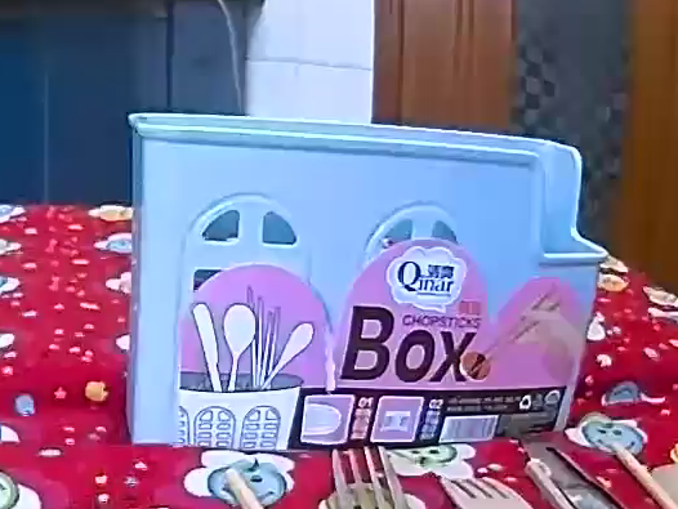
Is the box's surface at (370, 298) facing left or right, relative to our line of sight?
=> right
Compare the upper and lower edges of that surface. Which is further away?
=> the lower edge
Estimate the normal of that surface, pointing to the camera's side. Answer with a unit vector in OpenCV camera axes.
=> [0.31, 0.24, -0.92]
